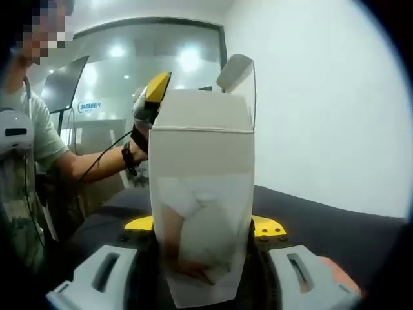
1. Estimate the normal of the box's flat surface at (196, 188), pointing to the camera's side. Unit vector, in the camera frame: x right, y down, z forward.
x=0.15, y=-0.04, z=-0.99
